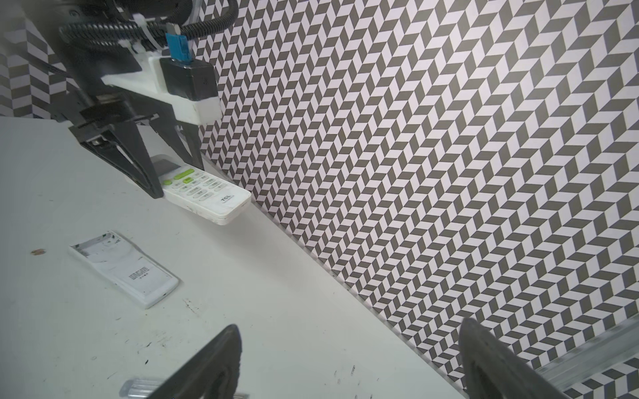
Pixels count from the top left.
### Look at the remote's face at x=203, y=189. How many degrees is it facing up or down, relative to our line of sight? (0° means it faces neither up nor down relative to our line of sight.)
Up by 53 degrees

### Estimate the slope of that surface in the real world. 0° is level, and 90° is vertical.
16 degrees

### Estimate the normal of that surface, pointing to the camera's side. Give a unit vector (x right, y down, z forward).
(0.24, -0.78, -0.58)

